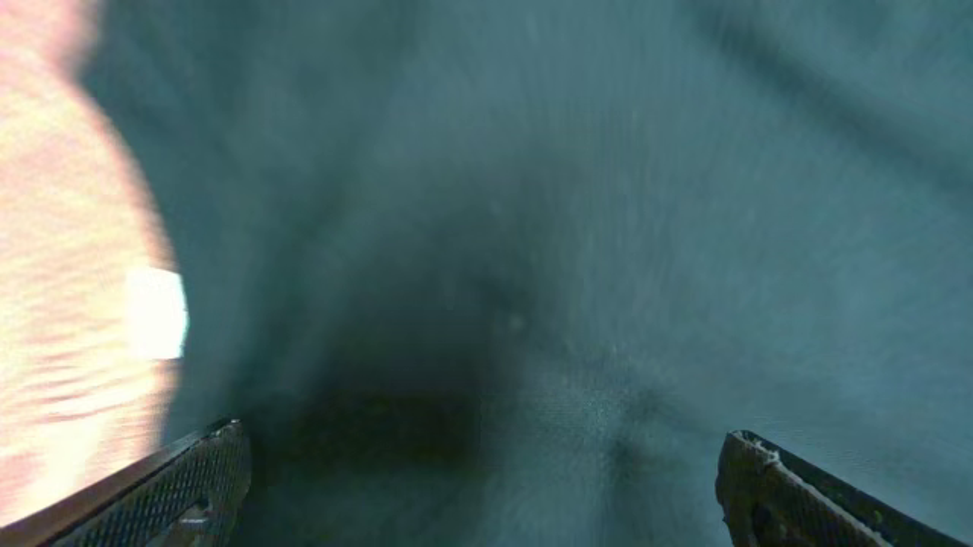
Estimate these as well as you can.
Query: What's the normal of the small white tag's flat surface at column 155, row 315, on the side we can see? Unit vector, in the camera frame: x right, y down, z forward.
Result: x=0.01, y=-0.12, z=-0.99
